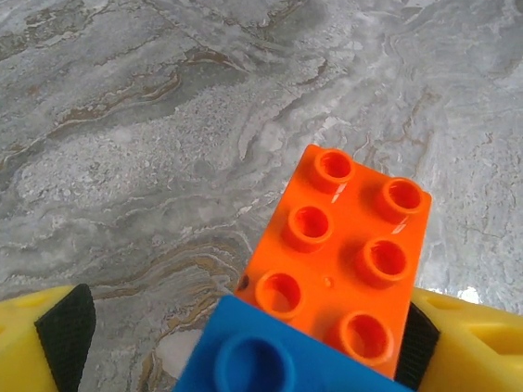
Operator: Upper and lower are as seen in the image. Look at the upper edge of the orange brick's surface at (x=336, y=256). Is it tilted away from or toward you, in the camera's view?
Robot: away
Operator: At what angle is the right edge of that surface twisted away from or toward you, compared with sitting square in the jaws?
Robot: 6° away
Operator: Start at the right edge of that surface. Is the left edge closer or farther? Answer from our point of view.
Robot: closer
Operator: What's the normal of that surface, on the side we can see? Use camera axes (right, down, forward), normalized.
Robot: (0.16, -0.53, -0.84)
